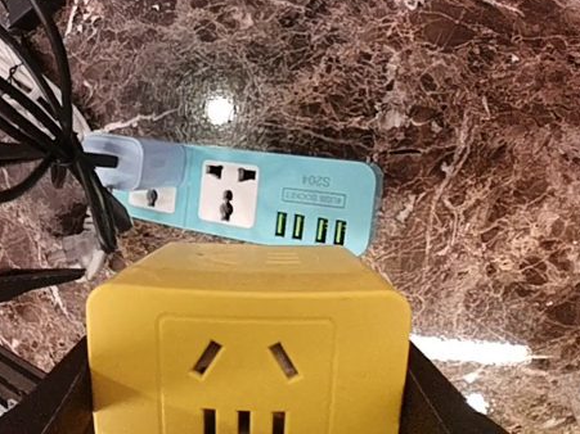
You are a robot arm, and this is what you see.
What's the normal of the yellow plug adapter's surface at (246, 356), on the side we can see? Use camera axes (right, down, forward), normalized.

x=0.06, y=0.06, z=-1.00

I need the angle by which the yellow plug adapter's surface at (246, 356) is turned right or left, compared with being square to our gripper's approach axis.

Left by 2 degrees

